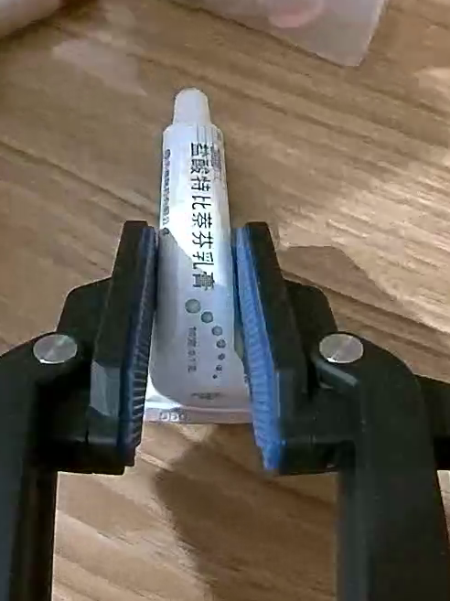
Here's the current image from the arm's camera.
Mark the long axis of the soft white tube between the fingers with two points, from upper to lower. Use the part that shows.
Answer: (192, 89) and (194, 423)
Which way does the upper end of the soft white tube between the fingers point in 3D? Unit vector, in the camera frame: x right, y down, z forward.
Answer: x=-0.04, y=-0.86, z=0.51
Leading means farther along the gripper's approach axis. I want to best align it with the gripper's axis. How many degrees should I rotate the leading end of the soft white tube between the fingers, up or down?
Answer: turn it 24° down
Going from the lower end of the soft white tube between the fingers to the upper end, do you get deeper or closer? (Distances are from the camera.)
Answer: deeper
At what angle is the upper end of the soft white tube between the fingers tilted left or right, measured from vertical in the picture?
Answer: 0°
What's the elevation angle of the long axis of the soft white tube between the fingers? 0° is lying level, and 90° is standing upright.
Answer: 13°
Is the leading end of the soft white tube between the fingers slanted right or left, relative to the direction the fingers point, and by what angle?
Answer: 0°
